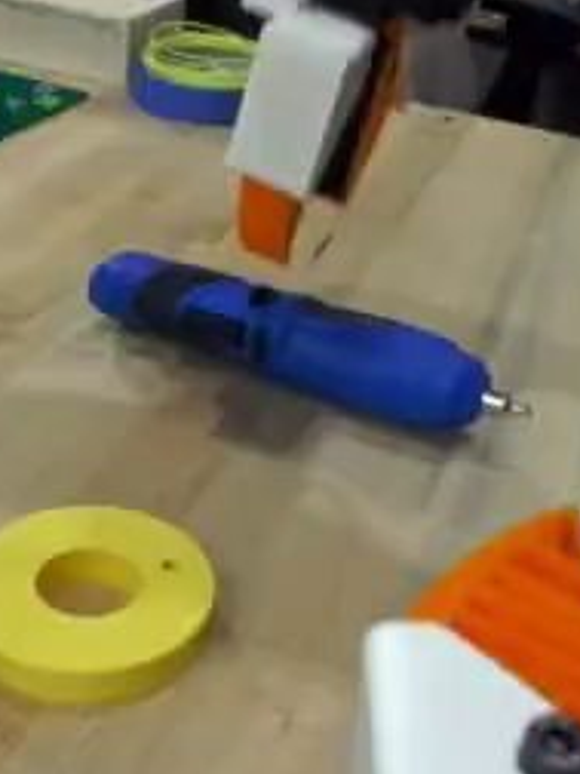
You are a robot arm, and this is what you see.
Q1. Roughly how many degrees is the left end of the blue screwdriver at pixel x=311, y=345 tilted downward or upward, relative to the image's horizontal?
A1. upward by 18°

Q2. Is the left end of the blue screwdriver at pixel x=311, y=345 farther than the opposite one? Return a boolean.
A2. true

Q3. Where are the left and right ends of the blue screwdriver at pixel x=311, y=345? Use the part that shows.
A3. x=92, y=272 and x=526, y=416

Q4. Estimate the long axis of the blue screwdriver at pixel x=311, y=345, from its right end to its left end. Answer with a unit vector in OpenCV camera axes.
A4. [-0.88, -0.30, 0.36]

